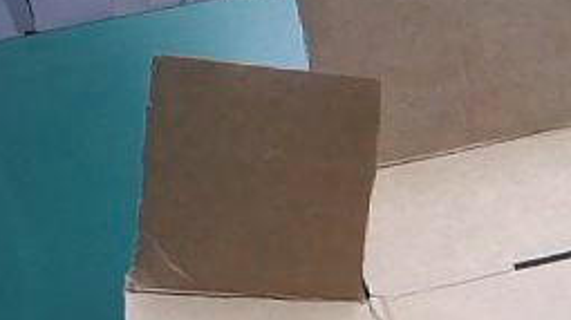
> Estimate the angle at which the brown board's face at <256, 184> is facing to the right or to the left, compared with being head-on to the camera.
5 degrees right.
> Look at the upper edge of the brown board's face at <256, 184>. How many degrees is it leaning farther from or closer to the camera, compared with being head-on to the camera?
16 degrees closer.
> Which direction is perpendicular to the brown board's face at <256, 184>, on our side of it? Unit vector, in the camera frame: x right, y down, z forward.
[0.10, 0.26, -0.96]
